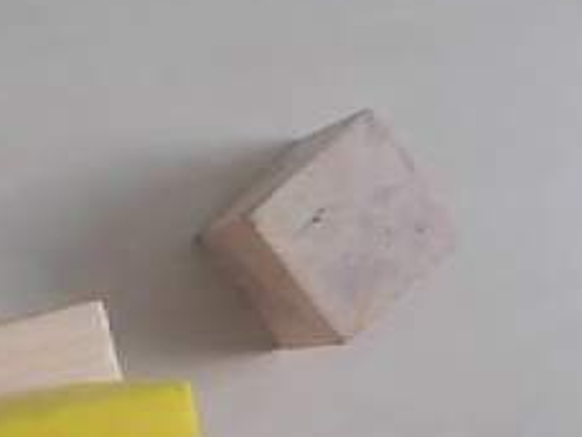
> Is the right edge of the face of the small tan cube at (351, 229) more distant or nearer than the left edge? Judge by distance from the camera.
More distant.
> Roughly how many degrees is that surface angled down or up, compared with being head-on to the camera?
9 degrees up.
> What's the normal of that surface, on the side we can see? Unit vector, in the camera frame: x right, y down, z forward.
(0.38, -0.16, -0.91)
